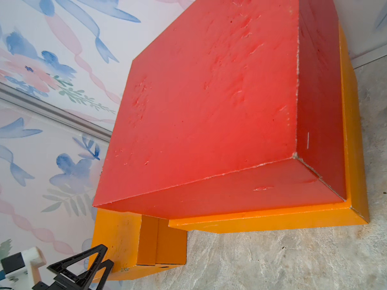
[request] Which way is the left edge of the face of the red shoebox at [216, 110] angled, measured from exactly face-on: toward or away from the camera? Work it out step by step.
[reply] Normal (right, down, forward): (-0.78, -0.39, -0.48)
Result: Away
